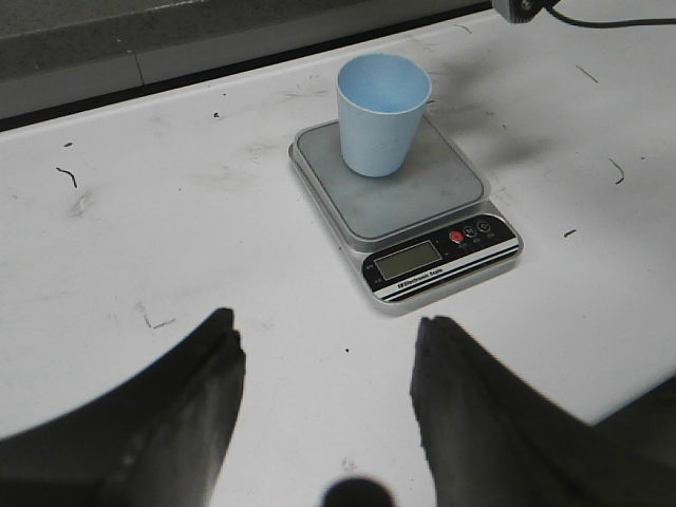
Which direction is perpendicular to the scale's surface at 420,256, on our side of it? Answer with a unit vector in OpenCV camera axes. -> [0.10, -0.48, -0.87]
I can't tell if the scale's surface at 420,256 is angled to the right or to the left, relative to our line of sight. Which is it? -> right
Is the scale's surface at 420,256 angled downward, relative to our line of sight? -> no
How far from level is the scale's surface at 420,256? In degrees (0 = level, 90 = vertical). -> 7°
